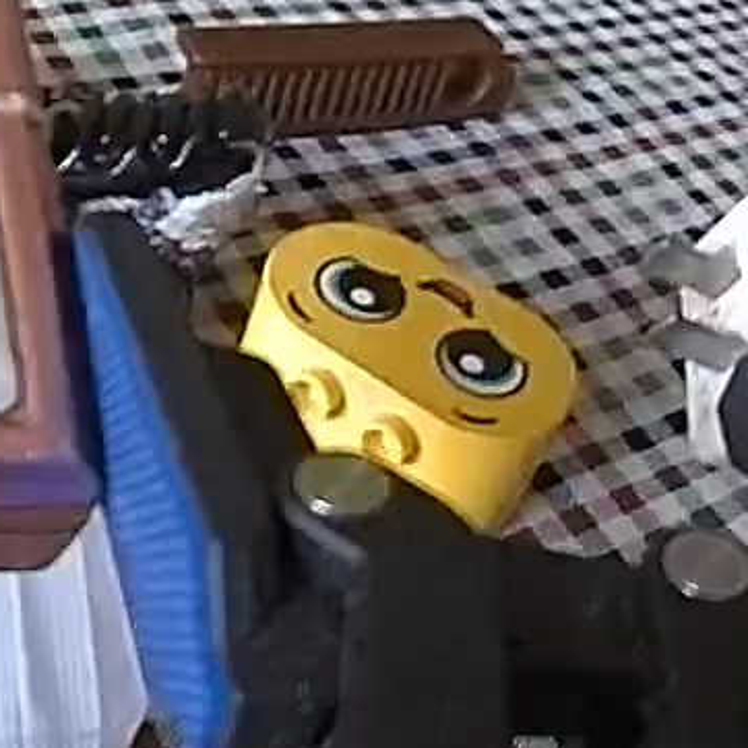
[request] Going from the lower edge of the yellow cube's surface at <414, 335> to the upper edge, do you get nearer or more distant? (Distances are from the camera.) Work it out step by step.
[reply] Normal (right, down, forward): [0.28, -0.69, -0.67]
Result: More distant
